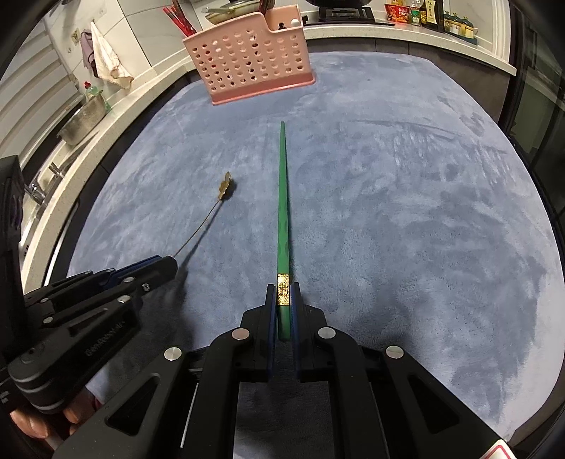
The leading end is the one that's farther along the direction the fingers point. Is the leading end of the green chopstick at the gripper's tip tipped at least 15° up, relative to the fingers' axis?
Yes
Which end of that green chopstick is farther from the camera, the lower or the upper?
Upper
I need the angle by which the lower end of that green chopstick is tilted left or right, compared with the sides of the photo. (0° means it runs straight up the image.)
0°
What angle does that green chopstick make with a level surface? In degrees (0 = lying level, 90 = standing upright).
7°
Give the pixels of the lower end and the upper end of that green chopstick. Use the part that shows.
(283, 340) and (282, 121)
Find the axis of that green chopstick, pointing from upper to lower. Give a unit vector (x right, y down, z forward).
x=0.00, y=0.79, z=-0.62
